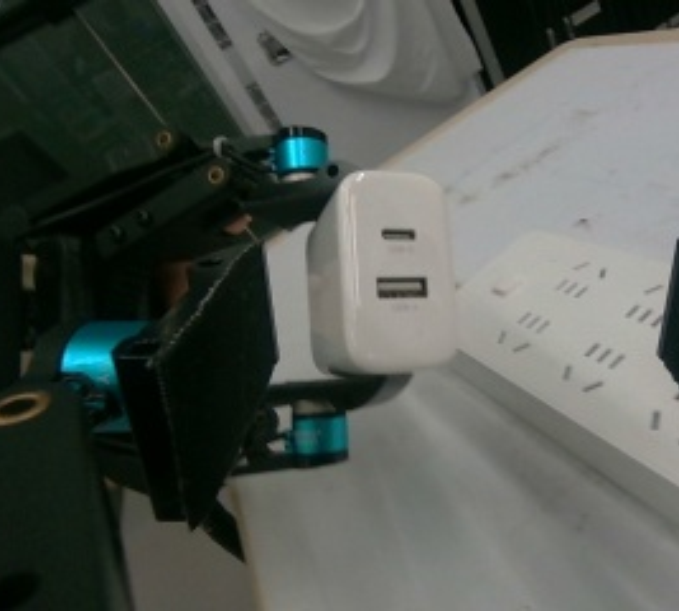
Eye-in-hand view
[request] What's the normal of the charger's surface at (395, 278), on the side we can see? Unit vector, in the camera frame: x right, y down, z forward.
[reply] x=0.15, y=-0.16, z=-0.98
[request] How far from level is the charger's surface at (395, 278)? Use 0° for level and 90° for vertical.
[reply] 62°
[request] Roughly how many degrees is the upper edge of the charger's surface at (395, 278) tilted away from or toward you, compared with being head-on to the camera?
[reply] away from me by 12°
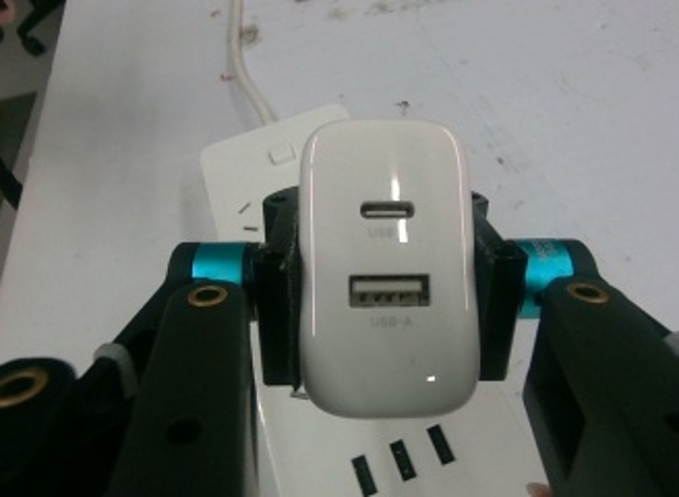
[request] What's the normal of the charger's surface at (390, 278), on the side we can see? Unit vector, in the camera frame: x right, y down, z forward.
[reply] x=-0.05, y=-0.20, z=-0.98
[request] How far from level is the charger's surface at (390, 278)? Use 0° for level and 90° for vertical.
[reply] 22°
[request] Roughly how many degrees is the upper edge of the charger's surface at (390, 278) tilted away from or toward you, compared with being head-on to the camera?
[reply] away from me by 8°
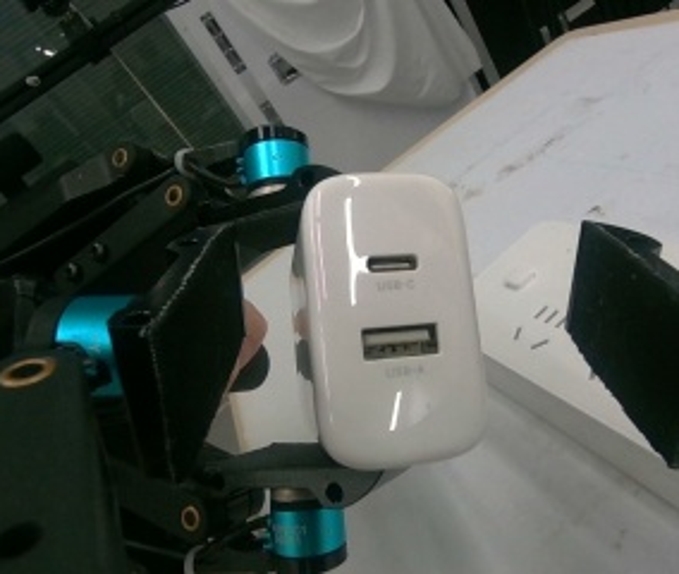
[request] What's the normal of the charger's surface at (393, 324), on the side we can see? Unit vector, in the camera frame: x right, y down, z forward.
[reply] x=0.08, y=-0.16, z=-0.98
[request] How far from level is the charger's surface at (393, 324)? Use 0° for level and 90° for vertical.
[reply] 61°
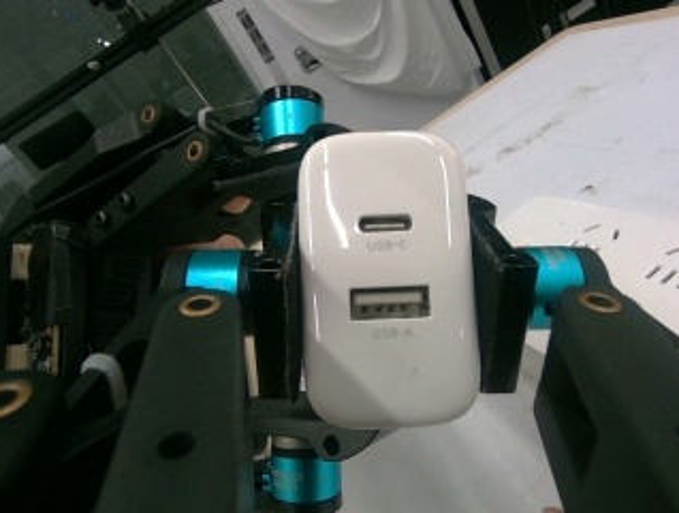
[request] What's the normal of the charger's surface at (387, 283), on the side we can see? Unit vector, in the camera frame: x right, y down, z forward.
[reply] x=0.06, y=-0.06, z=-1.00
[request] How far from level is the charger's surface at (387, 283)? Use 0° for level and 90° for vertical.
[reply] 65°
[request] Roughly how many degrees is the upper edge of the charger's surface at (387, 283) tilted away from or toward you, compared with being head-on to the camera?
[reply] 0°
